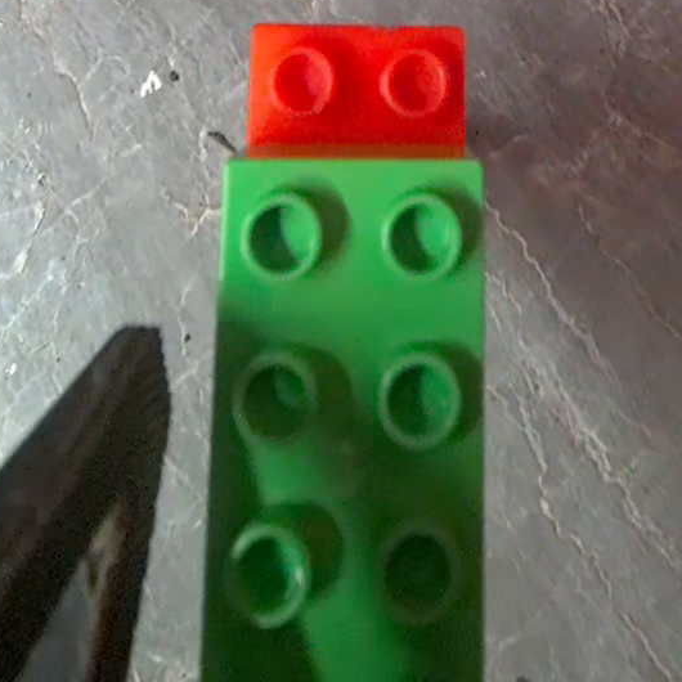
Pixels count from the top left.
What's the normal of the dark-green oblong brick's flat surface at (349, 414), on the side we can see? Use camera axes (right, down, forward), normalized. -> (-0.02, 0.18, -0.98)
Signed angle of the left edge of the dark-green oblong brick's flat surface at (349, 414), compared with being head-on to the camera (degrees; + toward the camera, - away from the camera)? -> -1
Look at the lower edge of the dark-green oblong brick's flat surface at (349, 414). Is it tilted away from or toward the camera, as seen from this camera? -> Away
